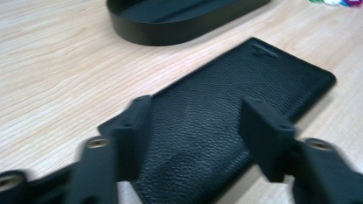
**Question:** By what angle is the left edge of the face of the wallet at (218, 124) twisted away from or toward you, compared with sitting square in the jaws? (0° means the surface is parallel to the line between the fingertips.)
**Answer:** Away by 3 degrees.

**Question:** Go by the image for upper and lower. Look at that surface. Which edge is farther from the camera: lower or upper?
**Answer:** Upper.

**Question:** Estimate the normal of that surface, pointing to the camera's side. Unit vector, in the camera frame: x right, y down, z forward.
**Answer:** x=-0.03, y=-0.63, z=-0.78

